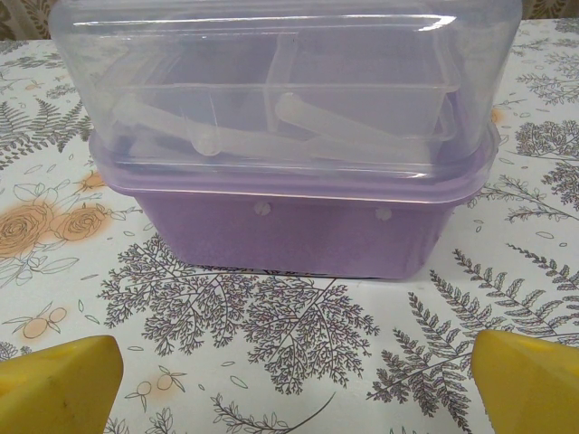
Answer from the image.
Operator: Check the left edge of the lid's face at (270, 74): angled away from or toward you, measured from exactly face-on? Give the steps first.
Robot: Normal (right, down, forward): [-0.12, 0.68, -0.72]
Result: away
